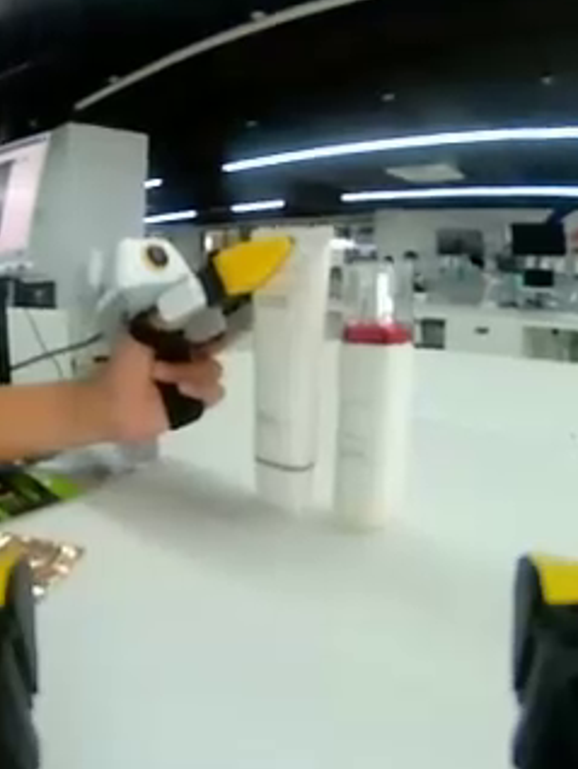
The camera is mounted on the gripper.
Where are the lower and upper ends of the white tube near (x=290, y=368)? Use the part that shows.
(x=277, y=509) and (x=302, y=226)

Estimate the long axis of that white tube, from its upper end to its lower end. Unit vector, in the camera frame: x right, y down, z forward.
x=-0.08, y=0.95, z=0.31

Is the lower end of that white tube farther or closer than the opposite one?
Farther.

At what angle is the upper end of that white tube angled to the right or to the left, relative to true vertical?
4 degrees to the right.

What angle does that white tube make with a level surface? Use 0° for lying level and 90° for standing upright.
82 degrees.

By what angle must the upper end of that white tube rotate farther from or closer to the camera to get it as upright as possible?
Turn it 7 degrees farther from the camera.

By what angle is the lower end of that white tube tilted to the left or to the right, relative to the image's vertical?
5 degrees to the left.

